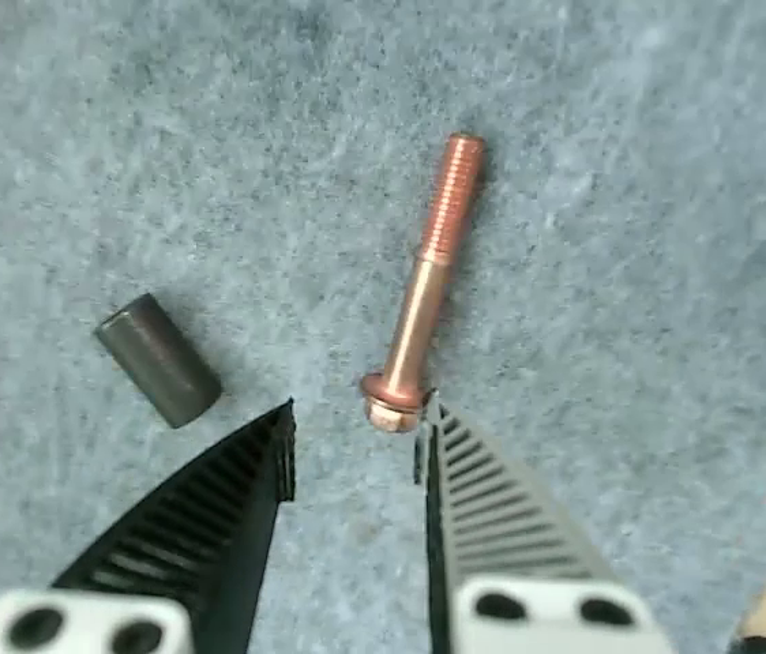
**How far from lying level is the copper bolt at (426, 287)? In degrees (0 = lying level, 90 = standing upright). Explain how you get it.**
Ends: upper (472, 136); lower (383, 429)
Axis, lower to upper (right, down, forward): [0.26, -0.91, -0.31]
Up: [-0.03, 0.38, -0.93]
Result: 4 degrees.

